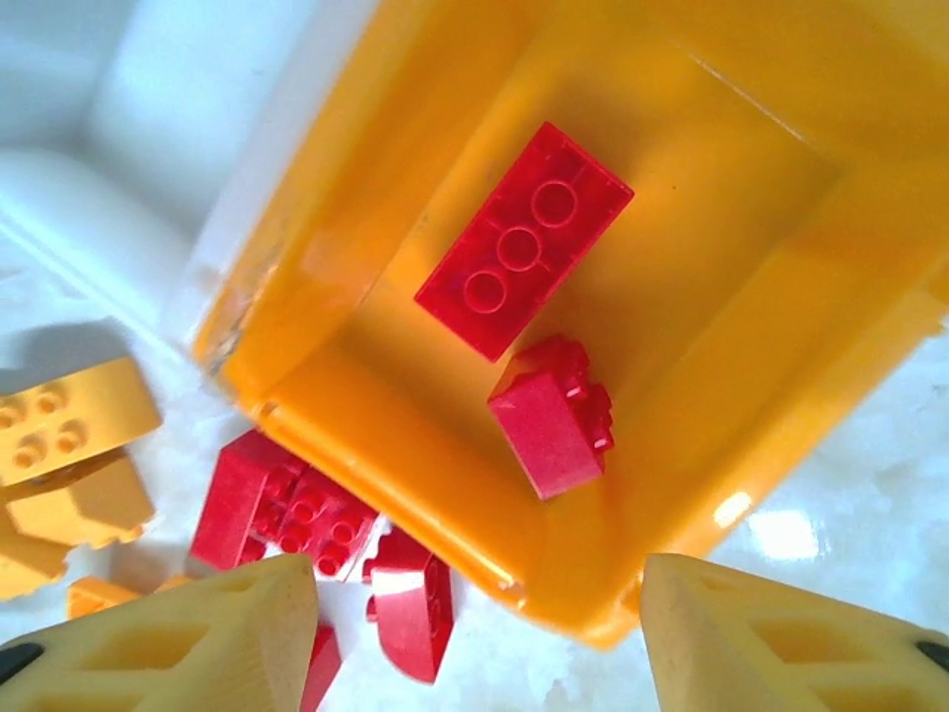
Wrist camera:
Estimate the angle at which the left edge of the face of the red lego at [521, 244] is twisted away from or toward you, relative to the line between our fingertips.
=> 11 degrees away
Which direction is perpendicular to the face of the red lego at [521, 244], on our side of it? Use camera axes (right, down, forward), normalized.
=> (-0.18, 0.26, -0.95)
